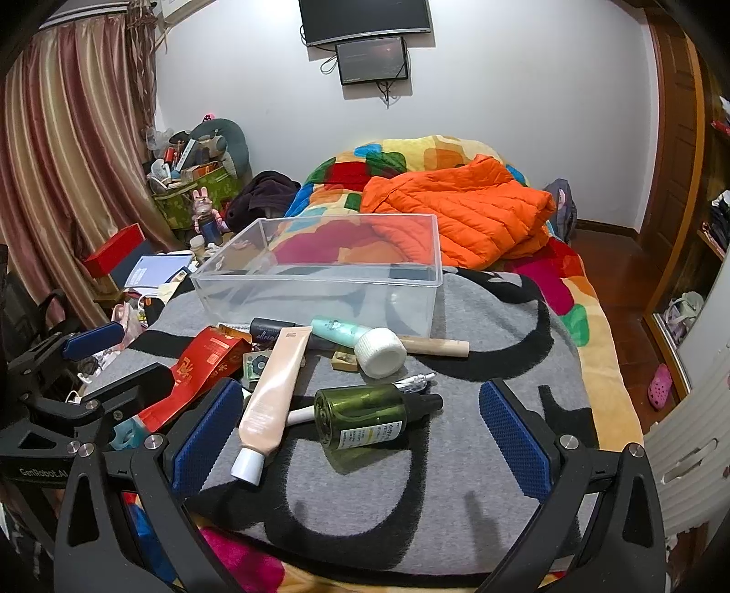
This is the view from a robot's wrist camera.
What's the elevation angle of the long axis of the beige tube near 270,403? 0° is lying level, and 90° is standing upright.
8°
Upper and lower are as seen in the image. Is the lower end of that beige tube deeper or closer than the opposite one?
closer
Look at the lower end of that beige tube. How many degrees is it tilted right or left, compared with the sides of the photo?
19° left
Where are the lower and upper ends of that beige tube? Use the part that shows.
245,483 and 299,322
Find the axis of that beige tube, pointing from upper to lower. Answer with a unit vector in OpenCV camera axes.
[-0.13, 0.69, -0.72]
